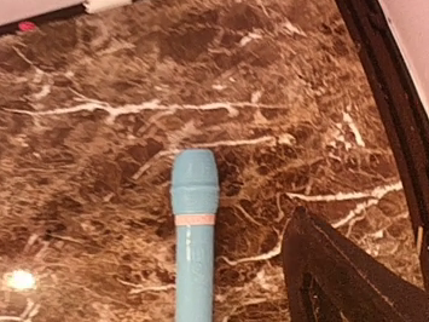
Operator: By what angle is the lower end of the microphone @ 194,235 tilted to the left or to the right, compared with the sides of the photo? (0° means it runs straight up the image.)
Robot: Left by 1°
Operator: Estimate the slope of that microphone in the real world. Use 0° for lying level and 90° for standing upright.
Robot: 6°
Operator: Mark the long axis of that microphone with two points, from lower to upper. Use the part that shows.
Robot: 192,321 and 194,149
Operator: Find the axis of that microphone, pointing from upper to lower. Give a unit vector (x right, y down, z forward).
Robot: x=0.04, y=0.99, z=-0.14
